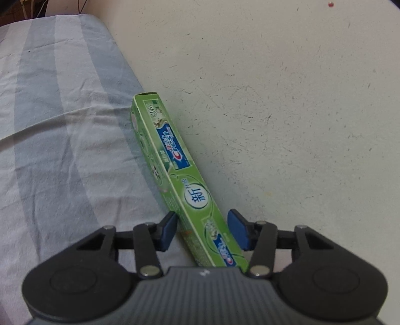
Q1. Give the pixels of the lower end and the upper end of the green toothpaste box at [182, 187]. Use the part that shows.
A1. [231, 278] and [138, 93]

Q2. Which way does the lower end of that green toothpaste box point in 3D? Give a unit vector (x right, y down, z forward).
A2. [0.46, 0.81, -0.36]

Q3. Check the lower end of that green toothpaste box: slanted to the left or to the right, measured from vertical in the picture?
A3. right

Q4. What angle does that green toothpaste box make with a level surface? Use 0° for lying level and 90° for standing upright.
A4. 4 degrees

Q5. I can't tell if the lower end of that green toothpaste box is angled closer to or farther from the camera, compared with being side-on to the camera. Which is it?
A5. closer

